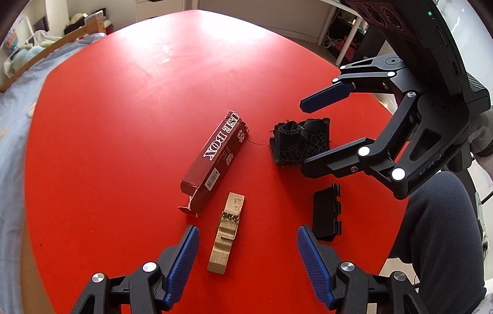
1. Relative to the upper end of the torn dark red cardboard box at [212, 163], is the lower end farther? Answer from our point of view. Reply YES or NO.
NO
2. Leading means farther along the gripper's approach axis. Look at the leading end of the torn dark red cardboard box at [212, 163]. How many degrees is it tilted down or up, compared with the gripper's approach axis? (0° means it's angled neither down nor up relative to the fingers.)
Up by 46°
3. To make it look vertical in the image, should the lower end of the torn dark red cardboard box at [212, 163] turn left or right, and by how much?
Turn it right by 29°
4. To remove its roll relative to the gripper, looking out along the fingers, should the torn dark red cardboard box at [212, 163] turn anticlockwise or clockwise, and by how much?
Turn it anticlockwise by 27°
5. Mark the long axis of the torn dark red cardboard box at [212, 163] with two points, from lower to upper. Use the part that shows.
[186, 213] and [241, 114]
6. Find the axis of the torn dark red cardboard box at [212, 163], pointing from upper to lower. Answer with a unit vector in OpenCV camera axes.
x=-0.35, y=0.75, z=-0.56
